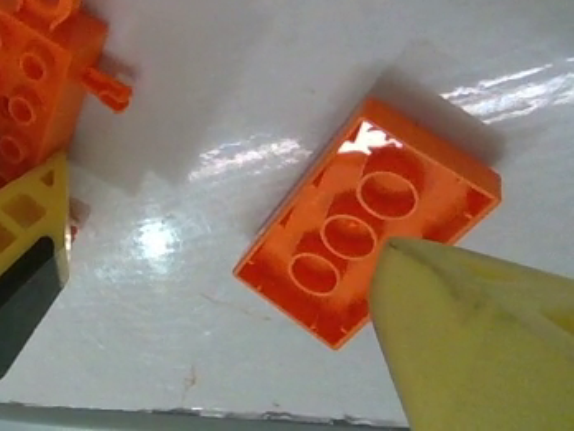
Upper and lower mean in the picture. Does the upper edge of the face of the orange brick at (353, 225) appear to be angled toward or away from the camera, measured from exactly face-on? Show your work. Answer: Normal (right, down, forward): [-0.33, 0.50, -0.80]
Result: Toward.
